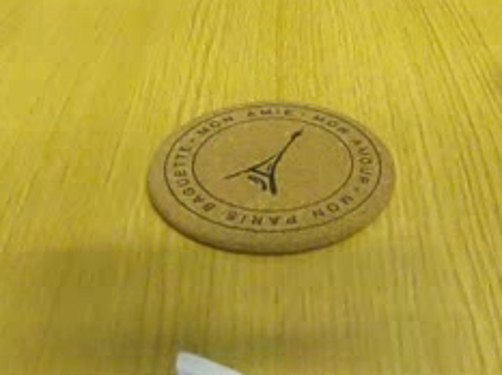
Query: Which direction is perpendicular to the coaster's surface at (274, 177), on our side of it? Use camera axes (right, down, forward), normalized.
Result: (-0.02, -0.75, -0.66)
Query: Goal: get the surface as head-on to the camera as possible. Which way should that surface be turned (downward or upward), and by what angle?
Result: Turn it 49 degrees downward.
